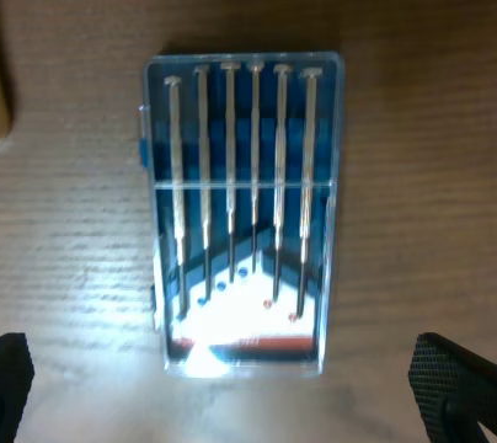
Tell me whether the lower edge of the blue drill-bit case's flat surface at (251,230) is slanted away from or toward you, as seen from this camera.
away
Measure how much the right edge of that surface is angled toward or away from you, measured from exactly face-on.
2 deg away
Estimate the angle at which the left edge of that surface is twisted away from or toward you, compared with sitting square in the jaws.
2 deg away
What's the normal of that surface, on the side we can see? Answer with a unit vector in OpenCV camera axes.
(0.03, 0.37, -0.93)
